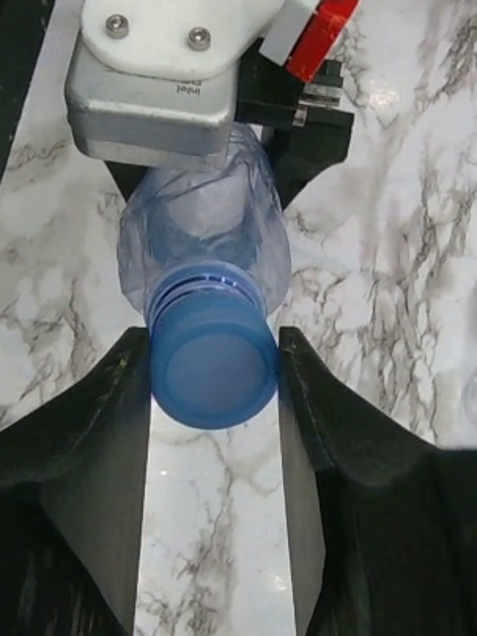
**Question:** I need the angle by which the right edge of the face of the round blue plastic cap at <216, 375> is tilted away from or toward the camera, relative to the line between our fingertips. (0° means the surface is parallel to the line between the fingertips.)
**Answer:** away by 9°

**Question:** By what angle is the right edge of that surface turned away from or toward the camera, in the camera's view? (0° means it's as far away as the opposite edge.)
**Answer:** away by 8°

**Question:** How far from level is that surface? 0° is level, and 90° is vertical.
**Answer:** 20°

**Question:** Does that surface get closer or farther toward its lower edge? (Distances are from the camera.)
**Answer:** farther

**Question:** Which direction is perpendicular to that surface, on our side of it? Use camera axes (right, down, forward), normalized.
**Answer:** x=0.15, y=0.39, z=-0.91

